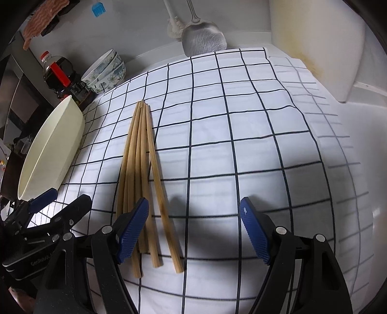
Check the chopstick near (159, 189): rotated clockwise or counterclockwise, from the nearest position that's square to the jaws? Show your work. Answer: Ends: upper (146, 103); lower (181, 272)
Axis, lower to upper (right, down, forward): x=-0.28, y=-0.79, z=0.55
Fingers: x=0.00, y=-0.20, z=0.98
Result: Counterclockwise.
